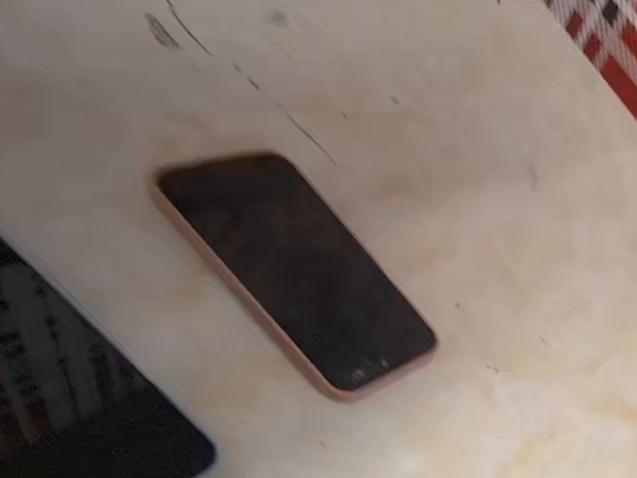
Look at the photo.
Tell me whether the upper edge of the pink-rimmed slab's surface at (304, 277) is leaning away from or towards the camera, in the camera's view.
away
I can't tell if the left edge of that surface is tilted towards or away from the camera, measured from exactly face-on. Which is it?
towards
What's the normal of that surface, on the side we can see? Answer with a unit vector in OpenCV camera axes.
(0.17, -0.62, -0.77)
